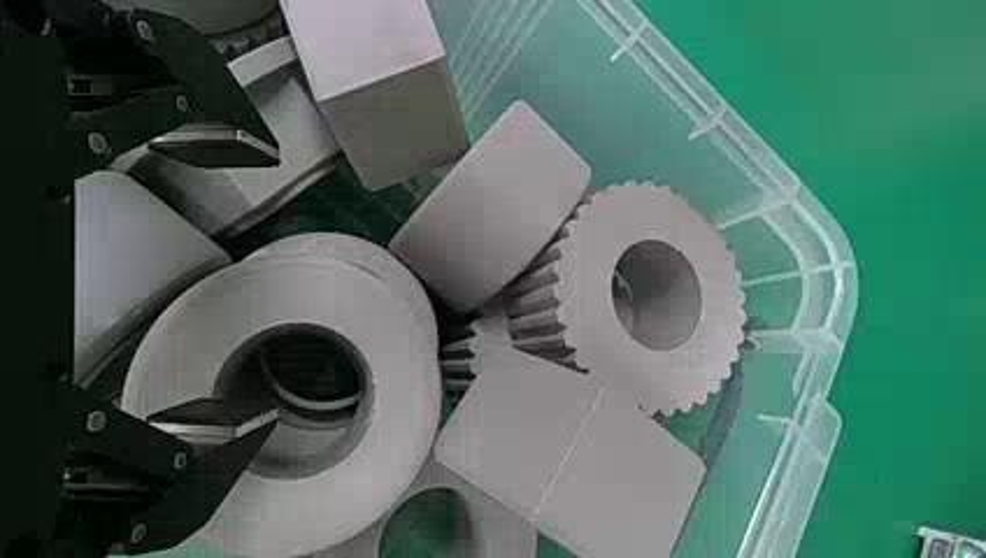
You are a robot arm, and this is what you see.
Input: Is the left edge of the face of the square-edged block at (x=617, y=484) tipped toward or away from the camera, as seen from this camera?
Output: Toward.
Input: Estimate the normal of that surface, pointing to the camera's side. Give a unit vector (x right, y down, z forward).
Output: [0.38, -0.21, -0.90]
